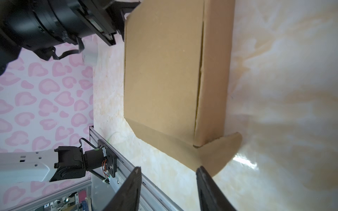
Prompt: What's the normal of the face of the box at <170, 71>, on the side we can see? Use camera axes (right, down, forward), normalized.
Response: (-0.73, 0.01, -0.69)

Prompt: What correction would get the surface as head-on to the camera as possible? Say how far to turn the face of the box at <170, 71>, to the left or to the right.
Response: Turn it 47° to the right

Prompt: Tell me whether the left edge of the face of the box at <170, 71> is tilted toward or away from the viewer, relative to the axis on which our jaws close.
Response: Away from the viewer

